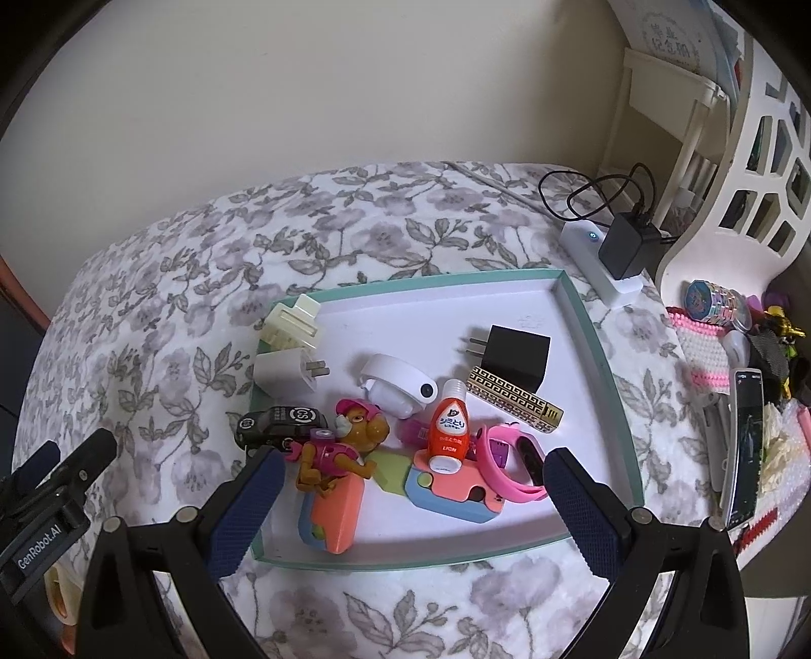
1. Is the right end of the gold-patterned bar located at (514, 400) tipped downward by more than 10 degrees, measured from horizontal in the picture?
Yes.
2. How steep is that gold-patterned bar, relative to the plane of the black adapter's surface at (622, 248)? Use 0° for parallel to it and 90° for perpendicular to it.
38 degrees.
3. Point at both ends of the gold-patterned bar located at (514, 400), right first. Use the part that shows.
(559, 424) and (468, 376)
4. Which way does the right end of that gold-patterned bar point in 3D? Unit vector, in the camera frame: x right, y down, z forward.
[0.83, 0.41, -0.36]
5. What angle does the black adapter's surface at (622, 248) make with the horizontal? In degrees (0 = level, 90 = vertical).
90 degrees.
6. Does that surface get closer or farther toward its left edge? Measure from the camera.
Farther.
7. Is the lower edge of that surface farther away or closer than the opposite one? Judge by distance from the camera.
Farther away.
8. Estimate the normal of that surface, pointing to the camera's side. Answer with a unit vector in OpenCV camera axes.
[-0.95, 0.31, -0.11]
